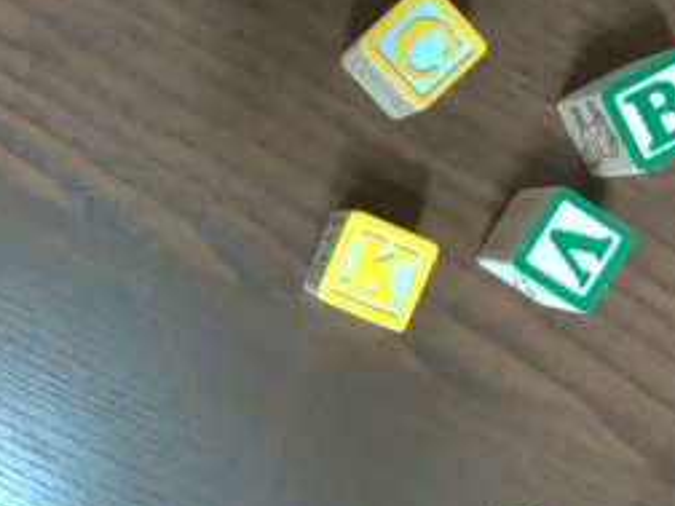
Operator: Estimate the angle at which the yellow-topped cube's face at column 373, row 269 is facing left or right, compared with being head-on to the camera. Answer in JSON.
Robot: {"direction": "right", "degrees": 13}
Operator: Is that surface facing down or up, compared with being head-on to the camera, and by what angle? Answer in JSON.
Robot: {"direction": "down", "degrees": 5}
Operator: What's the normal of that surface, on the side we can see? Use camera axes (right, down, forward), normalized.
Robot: (0.19, 0.06, -0.98)
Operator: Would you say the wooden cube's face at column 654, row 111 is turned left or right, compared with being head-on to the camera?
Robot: right
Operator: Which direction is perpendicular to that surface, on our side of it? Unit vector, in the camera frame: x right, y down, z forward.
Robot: (0.18, 0.04, -0.98)
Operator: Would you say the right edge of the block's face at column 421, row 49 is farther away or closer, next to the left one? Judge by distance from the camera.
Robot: farther away
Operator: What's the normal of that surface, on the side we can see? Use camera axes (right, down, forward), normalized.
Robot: (0.18, 0.07, -0.98)
